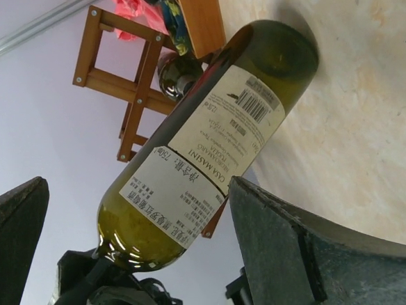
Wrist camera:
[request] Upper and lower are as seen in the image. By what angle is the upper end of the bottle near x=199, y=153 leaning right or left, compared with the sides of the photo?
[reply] Right by 37°
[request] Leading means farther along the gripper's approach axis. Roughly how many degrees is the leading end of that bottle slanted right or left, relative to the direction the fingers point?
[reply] Right by 41°
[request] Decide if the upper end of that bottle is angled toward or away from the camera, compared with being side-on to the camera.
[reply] Away from the camera
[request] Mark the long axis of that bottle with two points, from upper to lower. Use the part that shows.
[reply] x=292, y=28 and x=110, y=270
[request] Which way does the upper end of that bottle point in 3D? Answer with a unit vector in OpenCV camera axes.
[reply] (0.58, -0.78, 0.24)
